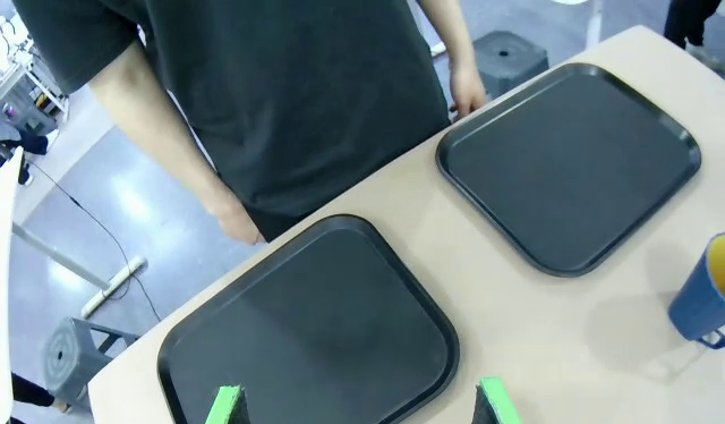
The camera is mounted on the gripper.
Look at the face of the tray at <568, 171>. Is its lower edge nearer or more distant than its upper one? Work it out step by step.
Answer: Normal (right, down, forward): (-0.27, -0.55, -0.79)
Result: nearer
